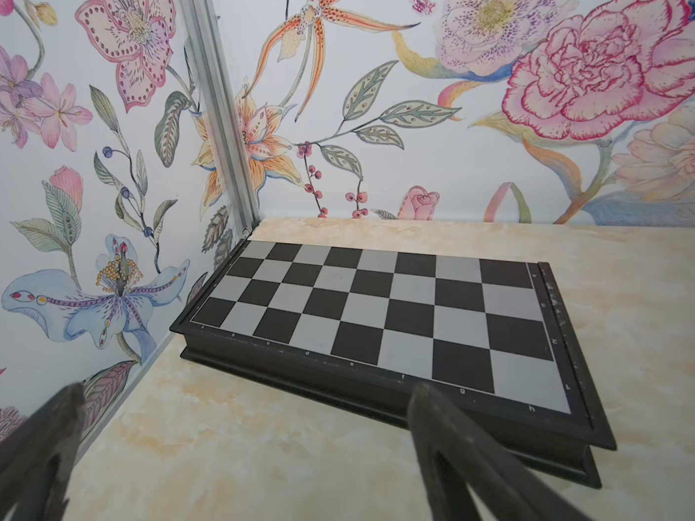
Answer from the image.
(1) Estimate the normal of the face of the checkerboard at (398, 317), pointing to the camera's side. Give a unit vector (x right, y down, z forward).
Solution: (-0.07, -0.81, -0.58)
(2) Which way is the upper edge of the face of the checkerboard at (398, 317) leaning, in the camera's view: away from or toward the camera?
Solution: Away
